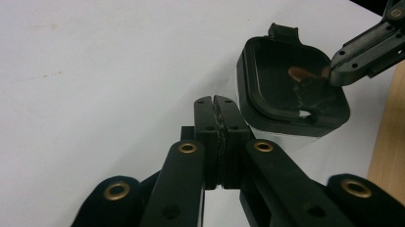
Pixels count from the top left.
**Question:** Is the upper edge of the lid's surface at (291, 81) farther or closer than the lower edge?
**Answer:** farther

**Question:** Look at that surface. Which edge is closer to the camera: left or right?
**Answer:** left

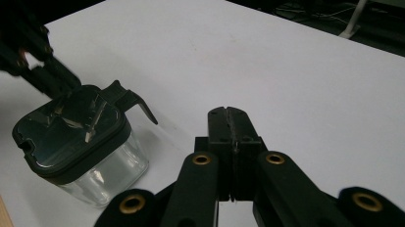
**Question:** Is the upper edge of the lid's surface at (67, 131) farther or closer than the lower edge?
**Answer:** farther

